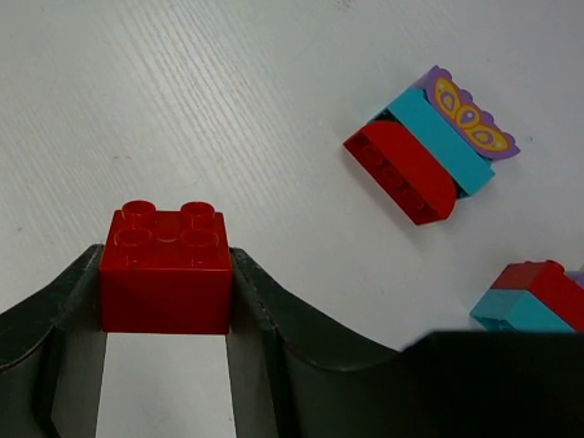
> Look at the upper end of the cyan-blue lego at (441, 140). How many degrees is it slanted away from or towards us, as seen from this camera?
6 deg towards us.
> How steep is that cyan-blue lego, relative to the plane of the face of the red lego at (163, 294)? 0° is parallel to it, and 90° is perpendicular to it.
23 deg.
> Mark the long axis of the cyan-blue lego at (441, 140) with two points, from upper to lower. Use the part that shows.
(400, 95) and (484, 187)
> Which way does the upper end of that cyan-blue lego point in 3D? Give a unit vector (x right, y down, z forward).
[-0.63, -0.78, -0.05]
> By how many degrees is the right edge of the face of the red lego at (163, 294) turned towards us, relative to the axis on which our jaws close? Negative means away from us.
2
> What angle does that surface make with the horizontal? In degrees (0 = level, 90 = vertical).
32 deg.
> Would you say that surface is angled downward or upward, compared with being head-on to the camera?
Downward.
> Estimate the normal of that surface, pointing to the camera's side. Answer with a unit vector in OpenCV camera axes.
[0.17, 0.42, -0.89]
